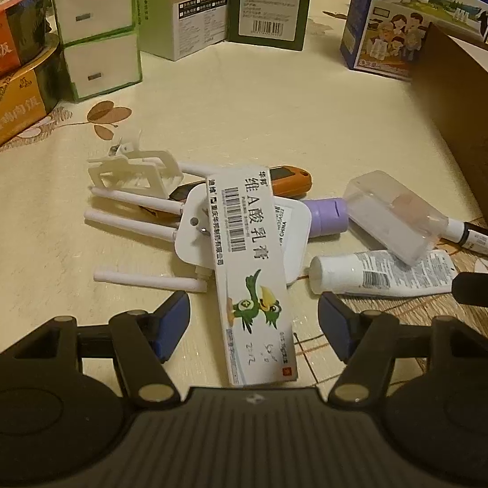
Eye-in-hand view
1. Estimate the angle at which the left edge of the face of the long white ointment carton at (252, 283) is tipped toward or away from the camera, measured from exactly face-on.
5° away
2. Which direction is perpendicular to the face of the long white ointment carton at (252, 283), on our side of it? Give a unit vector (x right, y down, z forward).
[-0.12, -0.14, -0.98]
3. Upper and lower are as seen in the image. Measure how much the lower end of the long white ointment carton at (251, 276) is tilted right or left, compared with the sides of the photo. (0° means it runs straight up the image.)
6° right
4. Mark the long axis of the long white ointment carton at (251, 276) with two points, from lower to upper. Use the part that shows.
(263, 386) and (240, 165)
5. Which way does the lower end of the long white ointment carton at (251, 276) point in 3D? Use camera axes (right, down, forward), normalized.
[0.10, 0.98, -0.15]
